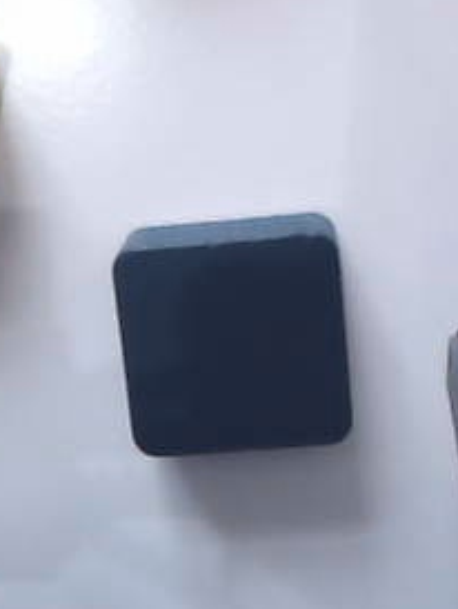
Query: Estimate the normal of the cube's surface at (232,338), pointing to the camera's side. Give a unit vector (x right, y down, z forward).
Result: x=-0.03, y=0.36, z=-0.93
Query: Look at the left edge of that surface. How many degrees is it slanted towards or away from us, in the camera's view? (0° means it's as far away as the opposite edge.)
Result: Away from us by 2°.
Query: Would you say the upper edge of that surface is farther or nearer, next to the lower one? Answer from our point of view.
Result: Nearer.
